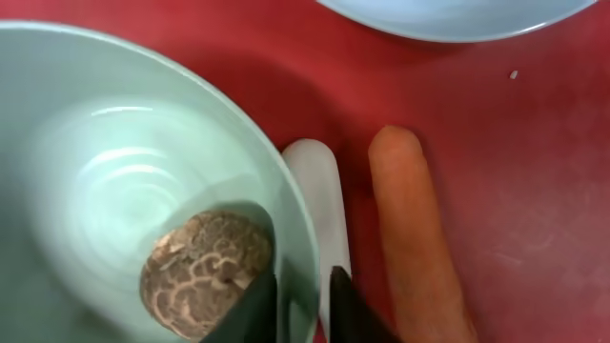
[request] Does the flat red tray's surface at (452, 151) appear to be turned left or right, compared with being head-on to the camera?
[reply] Right
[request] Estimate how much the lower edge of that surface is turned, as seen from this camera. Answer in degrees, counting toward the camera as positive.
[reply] -9
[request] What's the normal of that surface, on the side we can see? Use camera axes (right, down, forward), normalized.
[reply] x=0.11, y=0.19, z=-0.98
